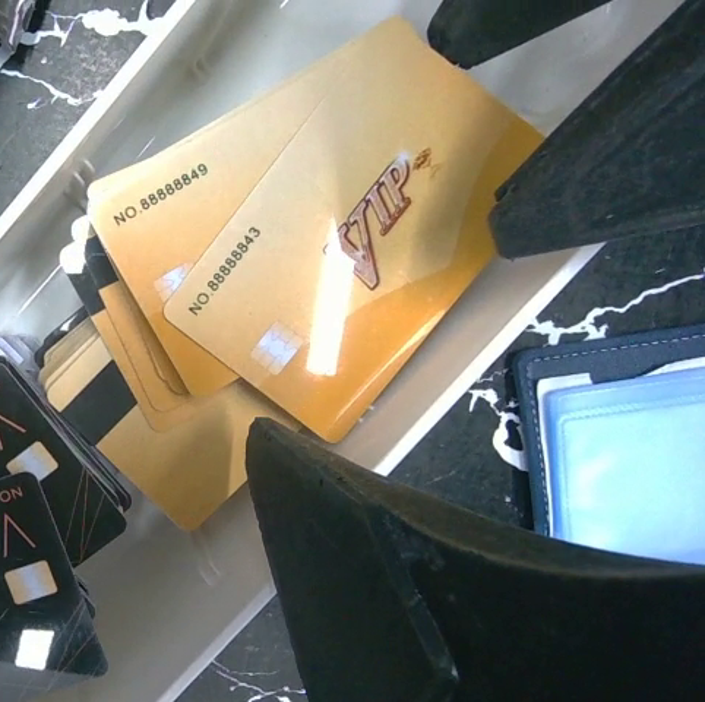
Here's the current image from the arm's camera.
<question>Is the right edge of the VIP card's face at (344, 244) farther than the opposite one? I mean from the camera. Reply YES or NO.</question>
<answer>YES</answer>
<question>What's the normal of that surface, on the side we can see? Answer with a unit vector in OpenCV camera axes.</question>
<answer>[0.35, 0.08, -0.93]</answer>
